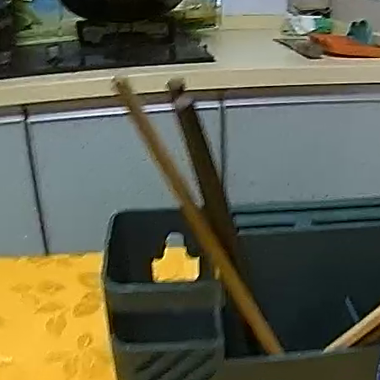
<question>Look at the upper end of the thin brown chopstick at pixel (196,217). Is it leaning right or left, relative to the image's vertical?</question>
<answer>left</answer>
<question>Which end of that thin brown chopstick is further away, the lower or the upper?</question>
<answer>the lower end</answer>
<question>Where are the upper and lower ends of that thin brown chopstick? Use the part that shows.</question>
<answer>(116,78) and (275,357)</answer>
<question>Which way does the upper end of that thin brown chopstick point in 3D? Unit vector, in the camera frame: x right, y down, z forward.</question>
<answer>(-0.44, -0.77, -0.46)</answer>
